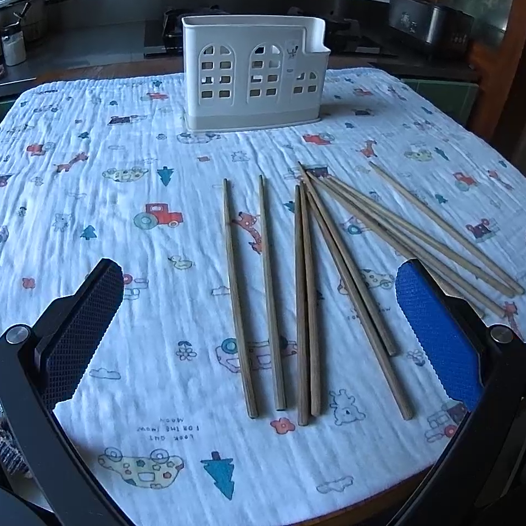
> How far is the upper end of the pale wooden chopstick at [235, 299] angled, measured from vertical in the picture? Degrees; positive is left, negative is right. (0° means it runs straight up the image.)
7
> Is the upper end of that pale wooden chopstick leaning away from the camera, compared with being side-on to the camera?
Yes.
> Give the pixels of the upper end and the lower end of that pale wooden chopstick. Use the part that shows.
[222, 178] and [252, 418]
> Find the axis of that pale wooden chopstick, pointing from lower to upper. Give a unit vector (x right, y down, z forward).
[-0.15, -0.79, 0.60]
